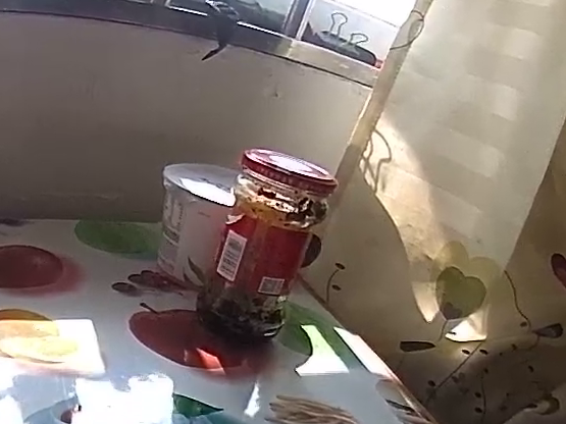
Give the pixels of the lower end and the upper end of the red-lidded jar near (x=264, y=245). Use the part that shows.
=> (x=234, y=335) and (x=295, y=157)
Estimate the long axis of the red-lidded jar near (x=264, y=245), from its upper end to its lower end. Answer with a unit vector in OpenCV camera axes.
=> (-0.31, 0.92, 0.25)
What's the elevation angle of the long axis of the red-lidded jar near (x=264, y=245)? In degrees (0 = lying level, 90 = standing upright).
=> 89 degrees
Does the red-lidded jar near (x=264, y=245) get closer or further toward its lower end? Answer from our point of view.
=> further
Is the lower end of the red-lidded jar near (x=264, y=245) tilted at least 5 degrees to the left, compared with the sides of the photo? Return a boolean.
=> true
